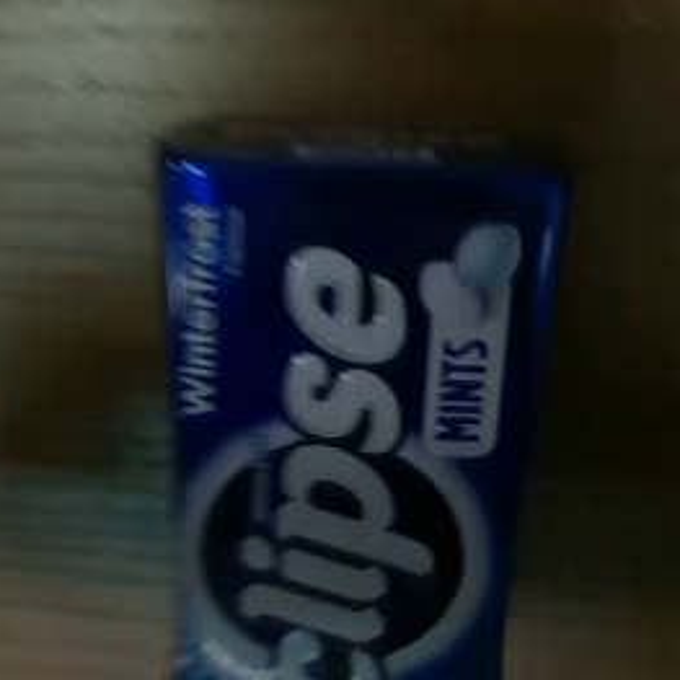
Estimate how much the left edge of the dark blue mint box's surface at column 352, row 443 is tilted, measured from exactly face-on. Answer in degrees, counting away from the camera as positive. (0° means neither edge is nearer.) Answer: 4
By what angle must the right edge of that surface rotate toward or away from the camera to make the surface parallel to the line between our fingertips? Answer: turn it 3° away from the camera
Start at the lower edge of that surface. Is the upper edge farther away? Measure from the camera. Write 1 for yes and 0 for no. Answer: 0
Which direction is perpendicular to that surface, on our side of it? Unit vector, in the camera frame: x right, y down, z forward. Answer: [-0.08, 0.36, -0.93]
